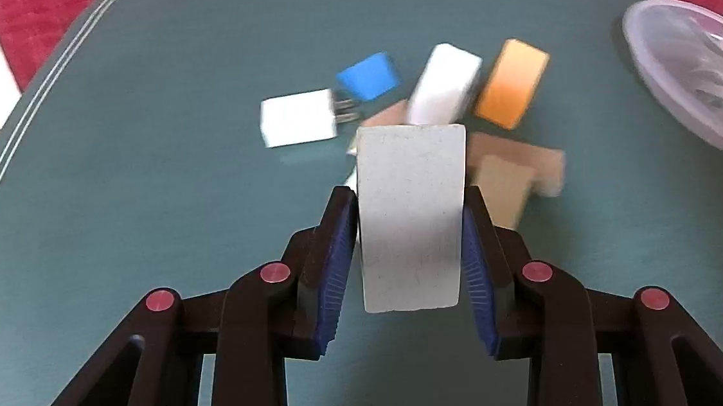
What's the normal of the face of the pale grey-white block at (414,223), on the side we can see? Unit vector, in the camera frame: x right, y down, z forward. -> (0.00, 0.37, -0.93)
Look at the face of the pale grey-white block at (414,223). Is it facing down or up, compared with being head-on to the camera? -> Down
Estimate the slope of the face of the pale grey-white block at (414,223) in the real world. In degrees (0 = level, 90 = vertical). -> 54°
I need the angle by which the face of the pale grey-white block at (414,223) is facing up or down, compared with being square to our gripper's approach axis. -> Up by 10°
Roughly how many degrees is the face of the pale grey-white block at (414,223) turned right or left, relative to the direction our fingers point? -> Right by 7°
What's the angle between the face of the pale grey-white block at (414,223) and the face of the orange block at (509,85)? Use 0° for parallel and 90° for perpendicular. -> 29°
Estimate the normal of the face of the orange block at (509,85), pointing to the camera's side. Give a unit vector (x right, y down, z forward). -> (-0.44, 0.15, -0.88)
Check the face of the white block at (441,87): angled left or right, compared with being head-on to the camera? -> Left
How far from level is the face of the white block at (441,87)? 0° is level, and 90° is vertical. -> 45°
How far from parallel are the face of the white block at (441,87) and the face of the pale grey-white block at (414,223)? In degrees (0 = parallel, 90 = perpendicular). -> 27°
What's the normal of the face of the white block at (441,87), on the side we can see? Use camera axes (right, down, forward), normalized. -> (-0.39, 0.14, -0.91)
